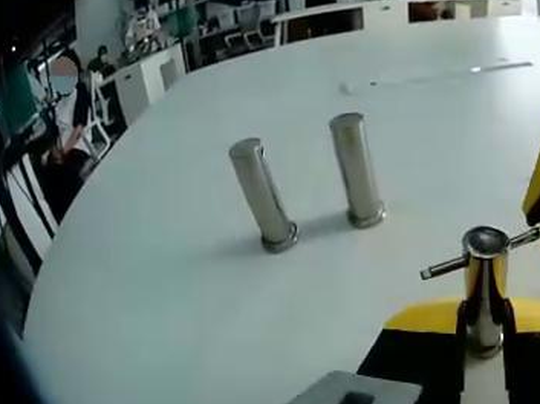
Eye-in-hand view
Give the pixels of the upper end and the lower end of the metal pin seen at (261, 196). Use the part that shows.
(240, 140) and (285, 249)

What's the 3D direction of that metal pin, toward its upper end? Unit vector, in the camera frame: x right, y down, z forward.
x=-0.34, y=-0.78, z=-0.52

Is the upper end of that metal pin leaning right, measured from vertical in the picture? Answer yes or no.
No

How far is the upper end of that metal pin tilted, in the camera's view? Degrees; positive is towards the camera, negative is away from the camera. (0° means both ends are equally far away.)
31

